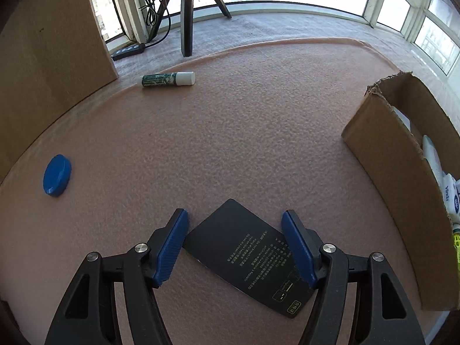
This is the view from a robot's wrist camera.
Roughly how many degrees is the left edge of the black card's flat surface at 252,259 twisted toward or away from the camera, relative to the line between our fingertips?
away from the camera by 1°
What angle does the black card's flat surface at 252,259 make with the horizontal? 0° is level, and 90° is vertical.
0°
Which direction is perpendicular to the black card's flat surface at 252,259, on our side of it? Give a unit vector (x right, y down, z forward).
[-0.03, -0.40, -0.92]
